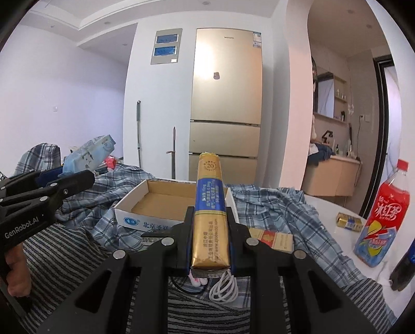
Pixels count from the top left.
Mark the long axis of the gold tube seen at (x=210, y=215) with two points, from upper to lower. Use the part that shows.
(x=209, y=152) and (x=211, y=277)
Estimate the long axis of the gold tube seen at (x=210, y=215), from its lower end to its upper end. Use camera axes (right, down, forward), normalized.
[0.00, -0.64, 0.77]
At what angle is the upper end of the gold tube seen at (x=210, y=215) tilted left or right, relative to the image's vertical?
Left by 1°.
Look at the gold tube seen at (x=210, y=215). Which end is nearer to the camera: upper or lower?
Lower.
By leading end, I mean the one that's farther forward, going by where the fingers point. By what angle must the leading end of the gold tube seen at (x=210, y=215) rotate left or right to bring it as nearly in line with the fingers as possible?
0°.
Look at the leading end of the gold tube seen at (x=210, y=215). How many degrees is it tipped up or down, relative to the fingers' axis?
Up by 26°.
